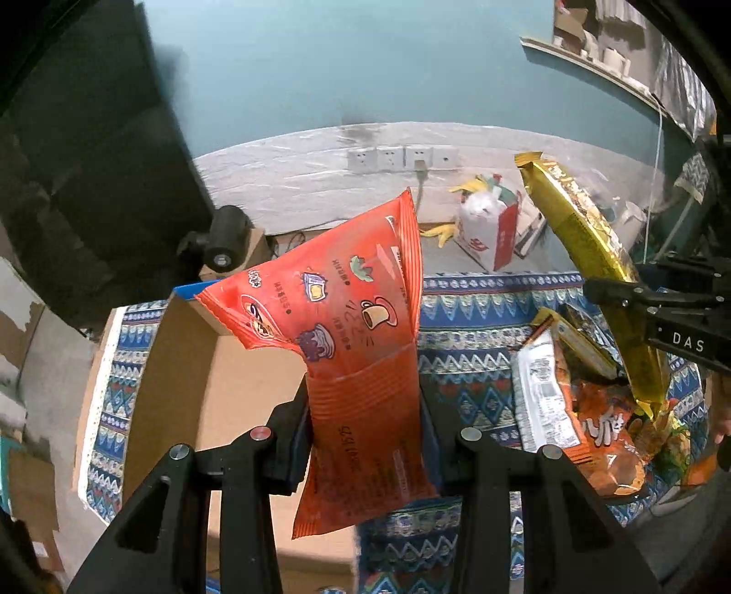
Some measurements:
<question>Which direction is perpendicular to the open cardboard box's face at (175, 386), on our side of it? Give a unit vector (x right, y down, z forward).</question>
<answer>(0.99, -0.11, -0.12)</answer>
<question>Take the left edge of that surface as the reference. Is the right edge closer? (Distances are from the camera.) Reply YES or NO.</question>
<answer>NO</answer>
